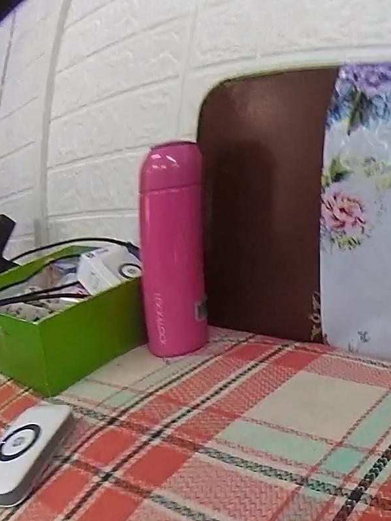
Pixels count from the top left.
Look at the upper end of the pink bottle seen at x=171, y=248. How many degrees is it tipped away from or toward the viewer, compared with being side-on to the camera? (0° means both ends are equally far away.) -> 7° toward the viewer
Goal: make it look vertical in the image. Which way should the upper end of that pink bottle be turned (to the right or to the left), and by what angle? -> turn it 4° to the right
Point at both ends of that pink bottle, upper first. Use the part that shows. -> x=170, y=142 and x=183, y=354
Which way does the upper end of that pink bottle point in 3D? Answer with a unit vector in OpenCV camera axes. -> x=-0.13, y=-0.98, z=-0.15
